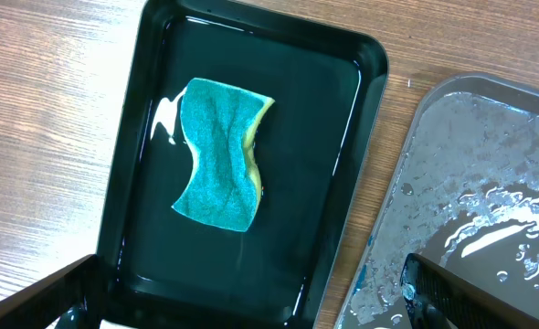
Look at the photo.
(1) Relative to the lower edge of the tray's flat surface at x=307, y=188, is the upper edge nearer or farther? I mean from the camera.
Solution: nearer
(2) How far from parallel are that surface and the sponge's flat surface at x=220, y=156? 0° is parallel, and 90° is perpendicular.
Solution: 2 degrees
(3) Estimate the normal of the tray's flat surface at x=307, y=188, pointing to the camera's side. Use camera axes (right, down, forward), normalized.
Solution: [0.04, 0.12, -0.99]
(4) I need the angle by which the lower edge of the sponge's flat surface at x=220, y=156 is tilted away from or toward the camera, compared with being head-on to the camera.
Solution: 6 degrees away
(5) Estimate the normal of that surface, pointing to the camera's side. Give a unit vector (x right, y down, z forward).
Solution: [0.01, 0.13, -0.99]
